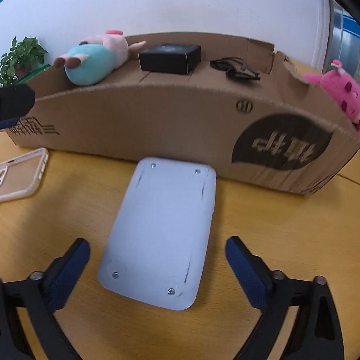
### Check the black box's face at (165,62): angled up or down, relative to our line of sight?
Down.

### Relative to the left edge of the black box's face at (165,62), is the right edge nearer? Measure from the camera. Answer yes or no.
Yes.

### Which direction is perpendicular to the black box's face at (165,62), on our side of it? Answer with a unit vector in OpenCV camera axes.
[-0.38, 0.75, -0.54]

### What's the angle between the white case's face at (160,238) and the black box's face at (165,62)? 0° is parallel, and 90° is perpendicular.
88°.

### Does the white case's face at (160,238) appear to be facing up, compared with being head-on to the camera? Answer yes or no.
Yes.

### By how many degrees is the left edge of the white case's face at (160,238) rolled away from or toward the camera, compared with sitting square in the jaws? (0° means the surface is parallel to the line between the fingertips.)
8° away from the camera.

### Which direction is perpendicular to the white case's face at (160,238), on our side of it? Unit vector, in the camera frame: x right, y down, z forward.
[-0.03, -0.56, -0.83]

